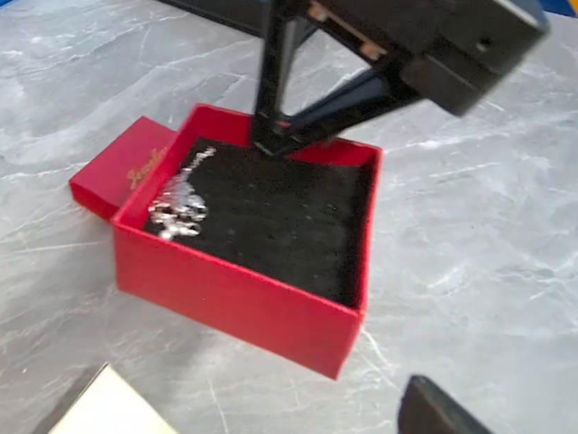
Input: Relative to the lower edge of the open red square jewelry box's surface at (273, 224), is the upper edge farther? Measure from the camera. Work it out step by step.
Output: Normal (right, down, forward): x=0.15, y=-0.71, z=-0.68
Result: yep
